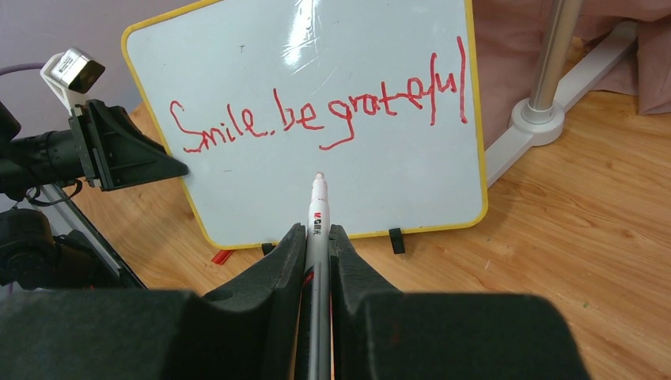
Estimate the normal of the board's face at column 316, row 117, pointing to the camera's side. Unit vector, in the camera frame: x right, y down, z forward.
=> [-0.22, 0.41, -0.89]
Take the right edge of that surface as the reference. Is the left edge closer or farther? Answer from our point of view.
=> Farther.
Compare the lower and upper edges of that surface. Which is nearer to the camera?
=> The upper edge.
